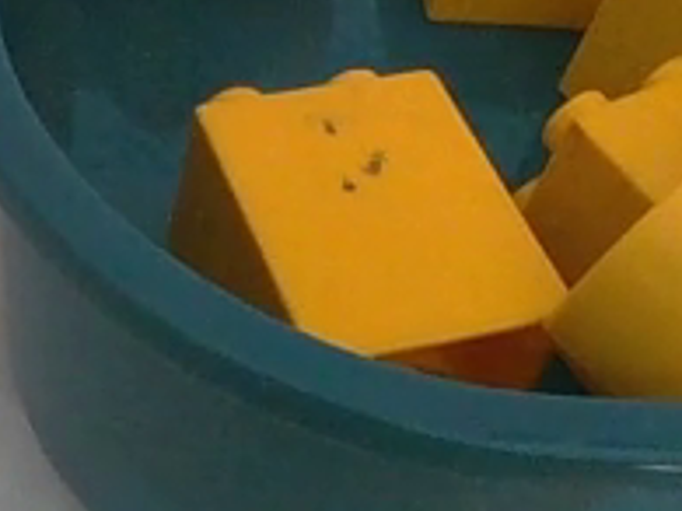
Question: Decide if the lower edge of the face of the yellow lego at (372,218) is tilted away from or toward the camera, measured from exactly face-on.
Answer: toward

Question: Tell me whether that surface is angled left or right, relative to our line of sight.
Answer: right

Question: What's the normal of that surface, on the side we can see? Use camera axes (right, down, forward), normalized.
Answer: x=0.19, y=-0.62, z=-0.76

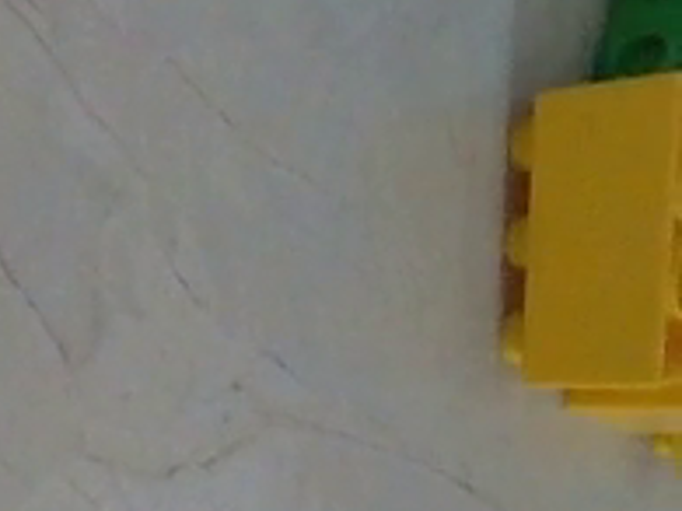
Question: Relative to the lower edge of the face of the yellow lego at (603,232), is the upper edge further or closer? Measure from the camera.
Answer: further

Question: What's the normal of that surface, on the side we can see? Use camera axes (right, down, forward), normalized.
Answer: x=-0.44, y=-0.16, z=-0.88

